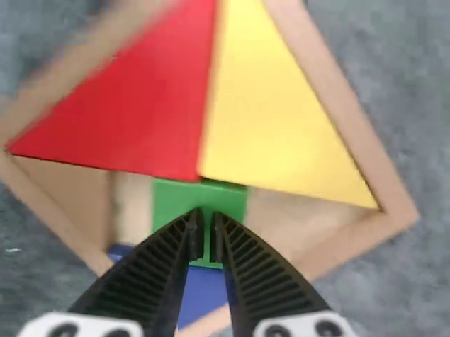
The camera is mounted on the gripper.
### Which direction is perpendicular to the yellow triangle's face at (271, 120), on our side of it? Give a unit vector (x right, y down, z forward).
(0.00, 0.26, -0.97)

